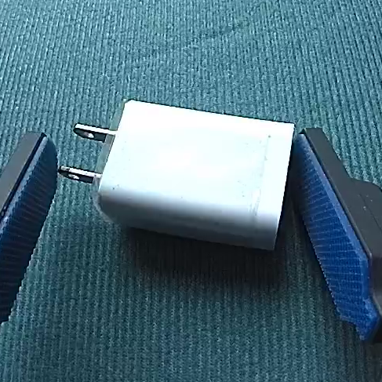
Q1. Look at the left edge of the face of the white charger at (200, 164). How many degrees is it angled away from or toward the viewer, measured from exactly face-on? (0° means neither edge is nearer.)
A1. Away from the viewer by 4°

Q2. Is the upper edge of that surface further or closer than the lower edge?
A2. Further

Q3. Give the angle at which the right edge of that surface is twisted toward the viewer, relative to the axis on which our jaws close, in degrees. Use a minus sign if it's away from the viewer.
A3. 7

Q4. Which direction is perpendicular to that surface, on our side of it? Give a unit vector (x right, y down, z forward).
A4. x=-0.09, y=-0.28, z=-0.96

